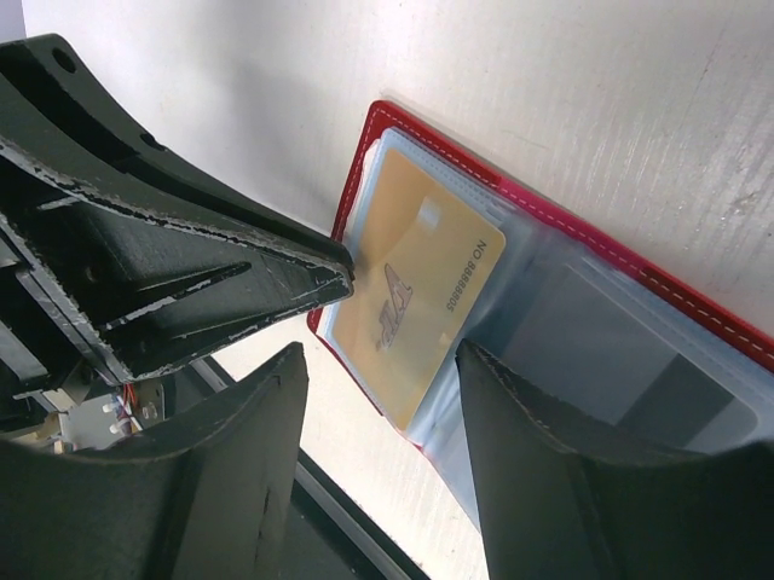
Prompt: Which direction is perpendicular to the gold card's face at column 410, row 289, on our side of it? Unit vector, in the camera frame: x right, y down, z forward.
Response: (-0.70, 0.14, -0.70)

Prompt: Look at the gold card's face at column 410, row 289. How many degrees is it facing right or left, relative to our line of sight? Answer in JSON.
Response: {"direction": "left", "degrees": 43}

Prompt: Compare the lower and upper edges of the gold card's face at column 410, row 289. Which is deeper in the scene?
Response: Lower

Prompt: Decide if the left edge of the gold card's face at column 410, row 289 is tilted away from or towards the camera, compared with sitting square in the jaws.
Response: Away

